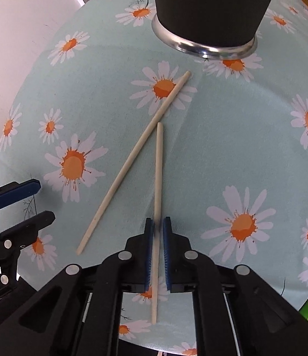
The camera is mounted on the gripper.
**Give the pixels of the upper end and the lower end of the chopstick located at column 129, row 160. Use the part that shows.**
column 189, row 71 and column 78, row 255

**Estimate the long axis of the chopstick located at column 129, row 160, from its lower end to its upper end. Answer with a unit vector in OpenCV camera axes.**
[0.53, -0.85, -0.06]

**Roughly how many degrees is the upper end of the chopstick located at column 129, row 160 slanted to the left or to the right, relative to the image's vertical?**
right by 31 deg

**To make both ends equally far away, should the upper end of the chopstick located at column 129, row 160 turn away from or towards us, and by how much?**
turn it away from us by 4 deg

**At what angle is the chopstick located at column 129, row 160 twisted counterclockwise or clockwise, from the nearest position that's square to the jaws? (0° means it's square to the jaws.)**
CW by 32 deg

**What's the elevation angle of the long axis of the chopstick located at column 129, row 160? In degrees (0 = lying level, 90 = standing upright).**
0 deg

